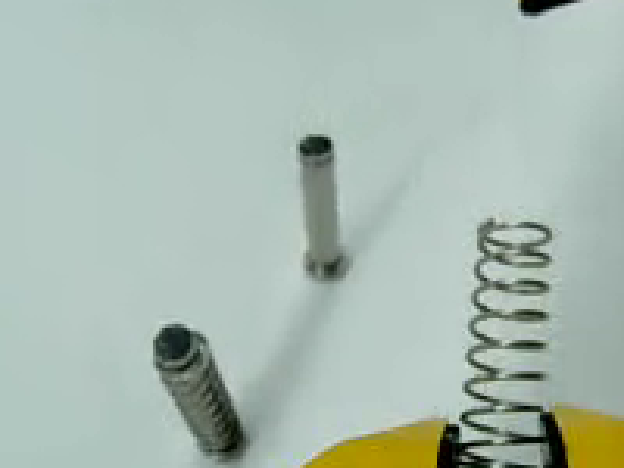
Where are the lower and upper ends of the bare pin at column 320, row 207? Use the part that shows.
column 327, row 279 and column 314, row 135

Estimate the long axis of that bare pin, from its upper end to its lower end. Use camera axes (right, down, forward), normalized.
[0.07, 0.65, 0.76]

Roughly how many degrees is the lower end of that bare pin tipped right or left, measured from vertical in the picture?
5 deg right

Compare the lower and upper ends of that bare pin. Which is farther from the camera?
the lower end

